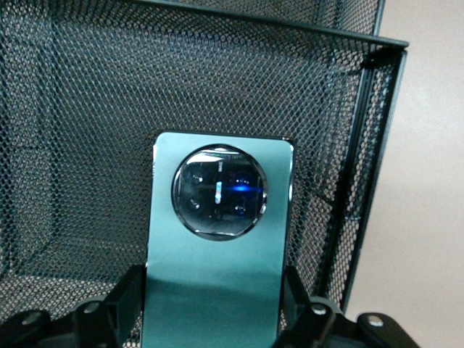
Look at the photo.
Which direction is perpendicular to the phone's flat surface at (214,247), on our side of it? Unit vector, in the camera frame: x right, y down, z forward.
(-0.03, 0.07, -1.00)
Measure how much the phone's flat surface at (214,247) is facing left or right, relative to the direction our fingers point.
2 degrees left
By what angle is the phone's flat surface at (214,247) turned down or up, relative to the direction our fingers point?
2 degrees up
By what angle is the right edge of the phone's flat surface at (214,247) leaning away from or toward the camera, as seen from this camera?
5 degrees toward the camera
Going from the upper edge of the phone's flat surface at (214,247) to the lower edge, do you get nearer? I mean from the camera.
no
